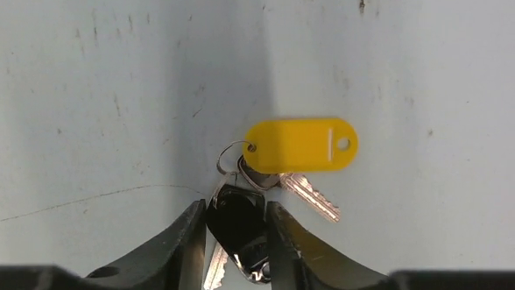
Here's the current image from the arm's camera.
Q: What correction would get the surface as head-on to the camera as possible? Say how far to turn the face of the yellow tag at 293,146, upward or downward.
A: turn it up by 6°
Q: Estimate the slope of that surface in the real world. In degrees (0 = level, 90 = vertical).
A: 4°
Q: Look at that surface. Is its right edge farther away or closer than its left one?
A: farther away
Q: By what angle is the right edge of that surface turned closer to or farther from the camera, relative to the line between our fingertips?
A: farther by 5°
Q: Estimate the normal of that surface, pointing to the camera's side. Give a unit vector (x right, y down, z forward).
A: (0.13, 0.10, -0.99)
